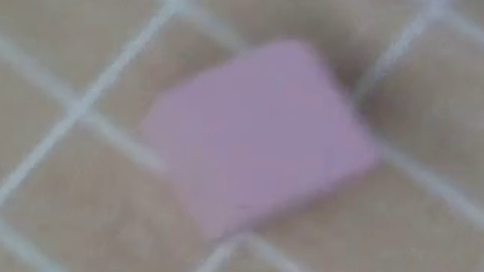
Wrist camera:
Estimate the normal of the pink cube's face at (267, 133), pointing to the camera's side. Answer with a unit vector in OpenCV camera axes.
(0.22, -0.27, -0.94)

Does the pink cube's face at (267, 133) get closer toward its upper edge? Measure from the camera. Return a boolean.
False

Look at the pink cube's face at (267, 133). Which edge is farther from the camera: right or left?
Right

